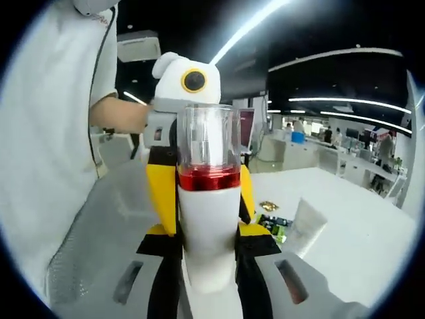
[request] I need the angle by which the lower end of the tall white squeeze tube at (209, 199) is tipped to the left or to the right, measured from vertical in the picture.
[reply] 2° right
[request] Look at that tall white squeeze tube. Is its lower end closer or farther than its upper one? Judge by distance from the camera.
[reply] farther
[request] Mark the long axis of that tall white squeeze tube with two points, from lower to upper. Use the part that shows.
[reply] (212, 292) and (207, 104)
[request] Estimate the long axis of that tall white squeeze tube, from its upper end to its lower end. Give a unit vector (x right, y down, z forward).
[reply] (0.02, 0.99, 0.12)
